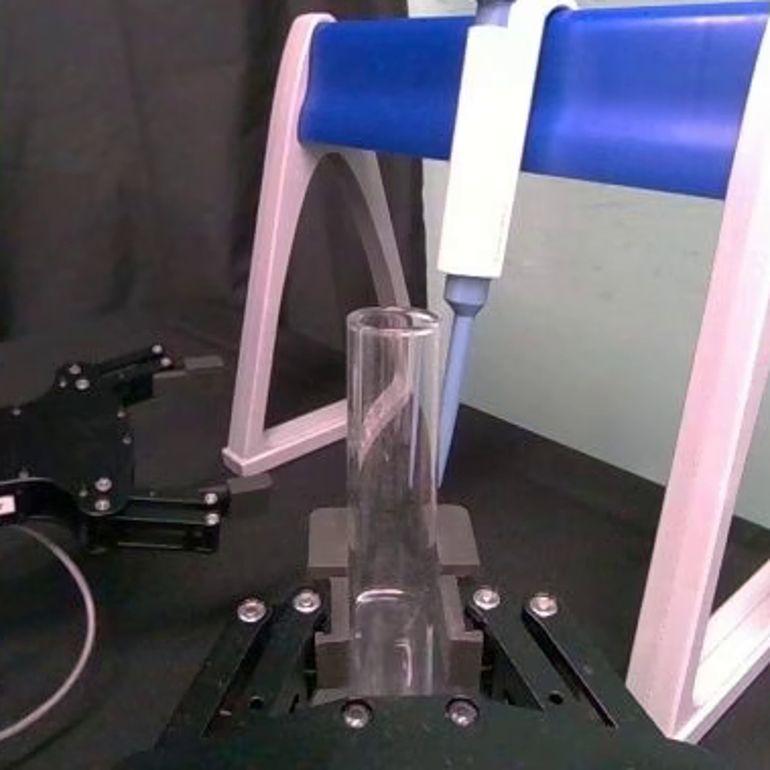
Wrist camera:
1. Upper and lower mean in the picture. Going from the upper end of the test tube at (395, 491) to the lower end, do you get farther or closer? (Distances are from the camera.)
farther
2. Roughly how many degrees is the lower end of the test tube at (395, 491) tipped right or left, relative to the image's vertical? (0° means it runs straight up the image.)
right by 1 degree
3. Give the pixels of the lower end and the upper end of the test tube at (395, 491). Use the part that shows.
(399, 696) and (391, 308)
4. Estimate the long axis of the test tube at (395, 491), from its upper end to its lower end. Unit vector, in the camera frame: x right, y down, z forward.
(0.02, 0.96, 0.27)
